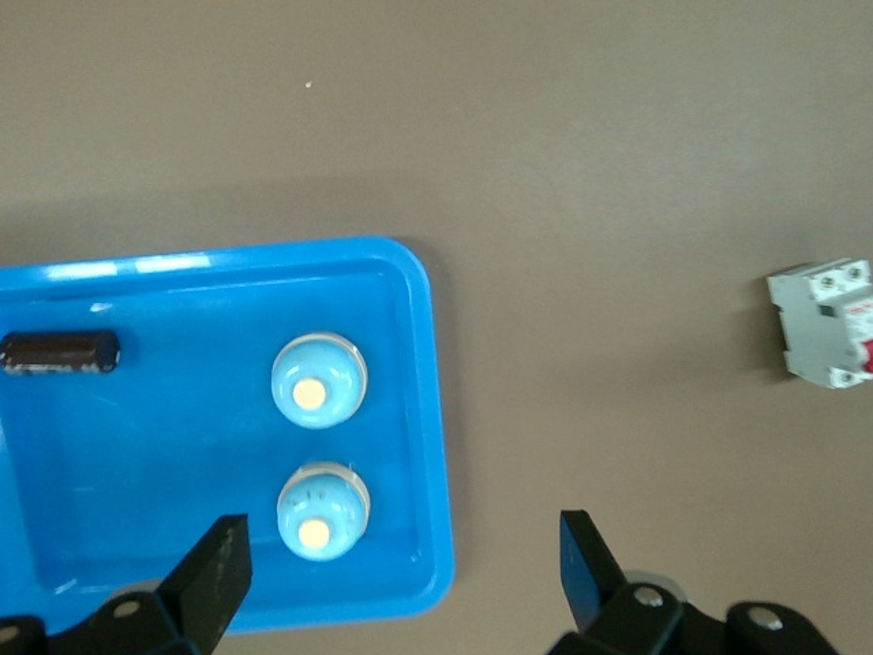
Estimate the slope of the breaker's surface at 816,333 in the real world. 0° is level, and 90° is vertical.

90°

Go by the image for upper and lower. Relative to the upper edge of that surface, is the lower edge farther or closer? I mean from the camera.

Farther

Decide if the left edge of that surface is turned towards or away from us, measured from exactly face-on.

Away

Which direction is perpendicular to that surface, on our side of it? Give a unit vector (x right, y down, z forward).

x=-0.95, y=0.31, z=0.03

